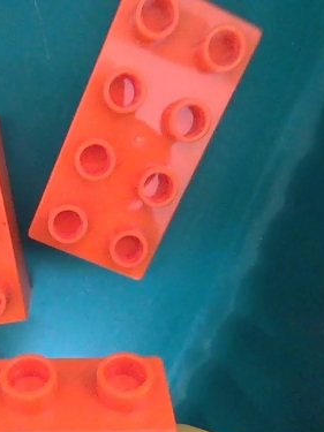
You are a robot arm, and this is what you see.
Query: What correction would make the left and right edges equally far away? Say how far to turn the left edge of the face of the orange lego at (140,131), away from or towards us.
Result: turn it away from us by 10°
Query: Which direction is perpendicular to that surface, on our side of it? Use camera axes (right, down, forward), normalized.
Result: x=0.22, y=0.18, z=-0.96
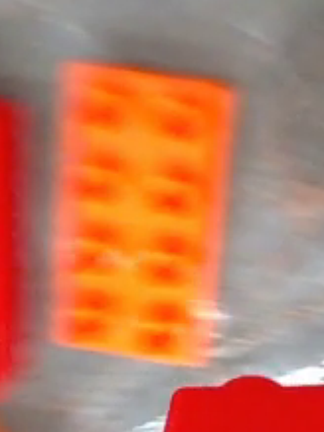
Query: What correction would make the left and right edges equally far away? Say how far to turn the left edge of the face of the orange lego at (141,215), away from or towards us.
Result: turn it towards us by 20°
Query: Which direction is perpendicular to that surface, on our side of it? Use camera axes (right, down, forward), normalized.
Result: x=-0.30, y=0.29, z=-0.91
